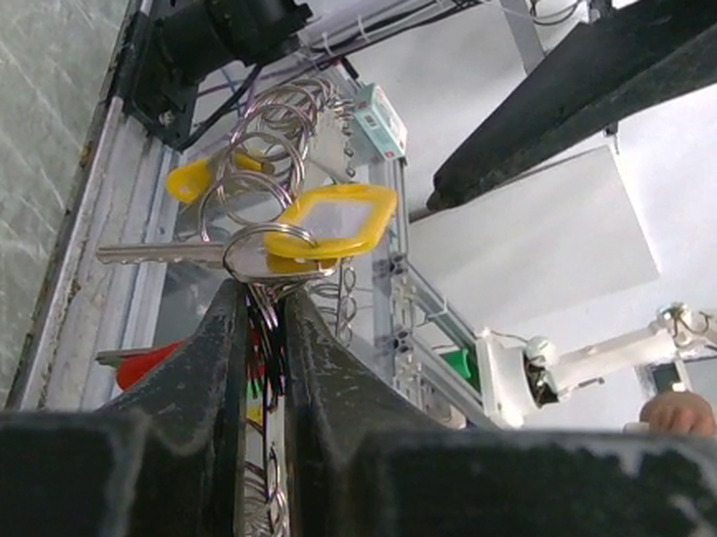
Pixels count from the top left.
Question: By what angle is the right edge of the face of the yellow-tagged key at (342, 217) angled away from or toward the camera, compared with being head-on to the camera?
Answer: 2° toward

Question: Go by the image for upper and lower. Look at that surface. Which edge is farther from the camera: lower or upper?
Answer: upper

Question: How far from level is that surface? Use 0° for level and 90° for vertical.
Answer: 65°

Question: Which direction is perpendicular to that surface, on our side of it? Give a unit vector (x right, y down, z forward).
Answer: [0.00, -0.90, -0.44]

